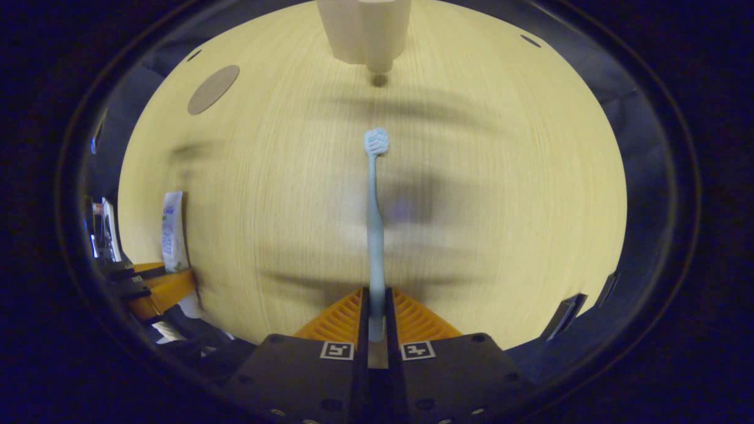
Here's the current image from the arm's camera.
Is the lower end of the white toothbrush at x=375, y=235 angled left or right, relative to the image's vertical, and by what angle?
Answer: 2 deg right.
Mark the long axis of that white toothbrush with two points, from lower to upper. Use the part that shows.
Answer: x=378, y=341 and x=372, y=128
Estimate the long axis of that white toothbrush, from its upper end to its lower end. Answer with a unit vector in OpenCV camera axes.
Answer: (0.02, 1.00, -0.04)
